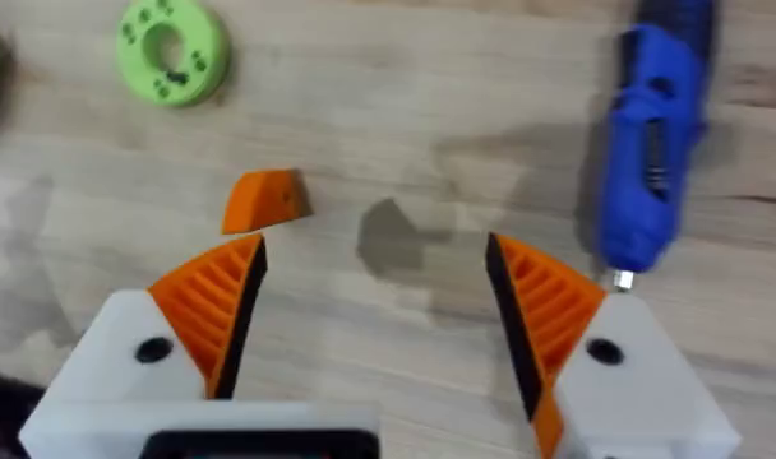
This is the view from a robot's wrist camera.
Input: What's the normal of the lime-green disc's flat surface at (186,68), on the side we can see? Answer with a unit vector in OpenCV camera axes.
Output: (-0.17, 0.11, -0.98)
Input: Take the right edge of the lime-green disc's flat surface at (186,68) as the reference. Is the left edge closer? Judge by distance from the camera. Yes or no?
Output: No.
